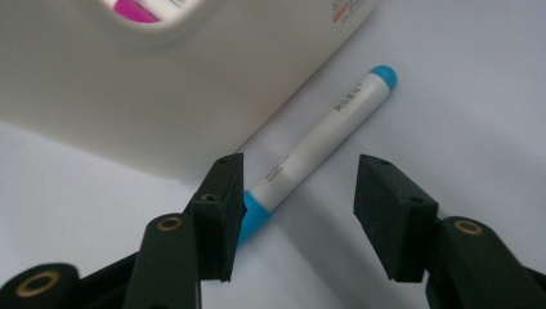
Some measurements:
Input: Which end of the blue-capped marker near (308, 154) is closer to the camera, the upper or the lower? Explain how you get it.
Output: Ends: lower (229, 234); upper (392, 69)
Axis, upper to lower (right, down, forward): (-0.70, 0.71, -0.08)
Result: Lower
